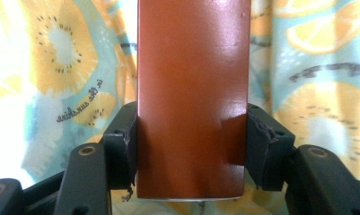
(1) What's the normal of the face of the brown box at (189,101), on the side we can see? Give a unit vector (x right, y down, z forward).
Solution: [0.05, 0.04, -1.00]
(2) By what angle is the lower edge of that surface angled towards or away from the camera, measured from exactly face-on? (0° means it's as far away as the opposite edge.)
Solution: 0 degrees
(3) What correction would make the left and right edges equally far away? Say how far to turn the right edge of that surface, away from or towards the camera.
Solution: turn it towards the camera by 6 degrees
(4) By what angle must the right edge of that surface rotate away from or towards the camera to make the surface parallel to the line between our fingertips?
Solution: turn it away from the camera by 1 degree
